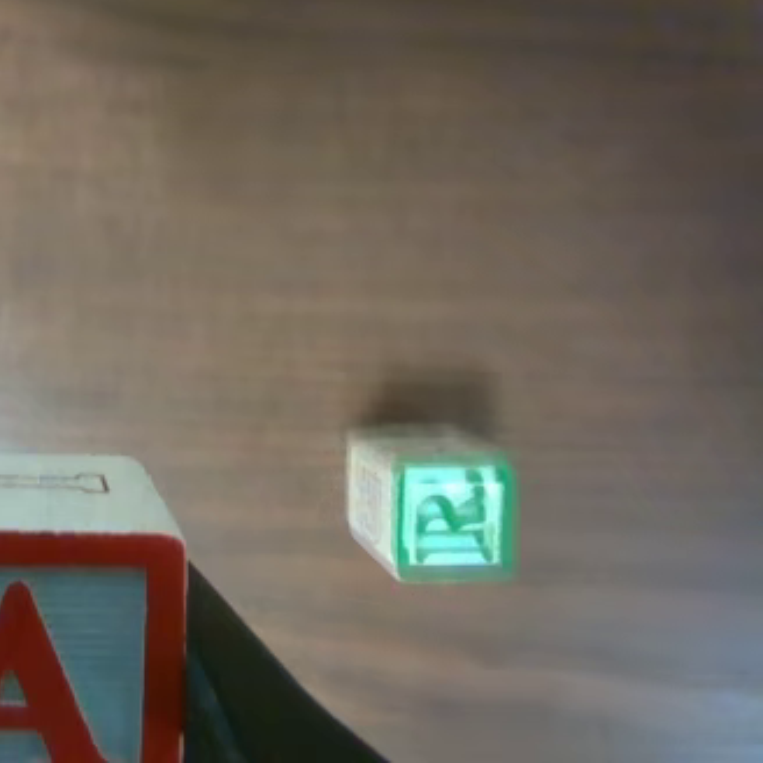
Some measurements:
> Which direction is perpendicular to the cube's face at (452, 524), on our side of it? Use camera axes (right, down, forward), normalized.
x=0.34, y=0.02, z=-0.94
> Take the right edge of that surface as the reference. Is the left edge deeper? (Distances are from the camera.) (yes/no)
No
